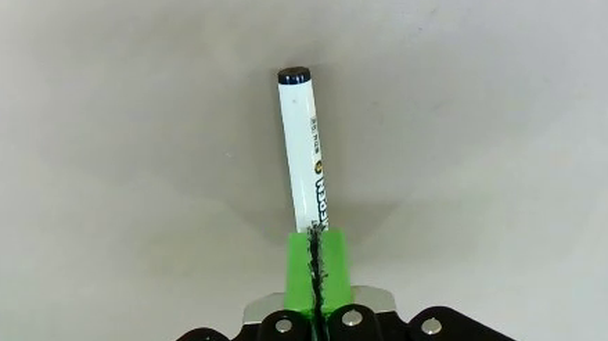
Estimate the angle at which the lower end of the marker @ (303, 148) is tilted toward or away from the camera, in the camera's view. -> 24 degrees away from the camera
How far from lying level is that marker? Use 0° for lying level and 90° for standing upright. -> 0 degrees
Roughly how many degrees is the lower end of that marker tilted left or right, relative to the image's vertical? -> 7 degrees right
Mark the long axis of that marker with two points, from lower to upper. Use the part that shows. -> (313, 230) and (292, 67)
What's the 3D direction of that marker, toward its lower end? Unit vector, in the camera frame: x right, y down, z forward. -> x=0.12, y=0.89, z=0.43
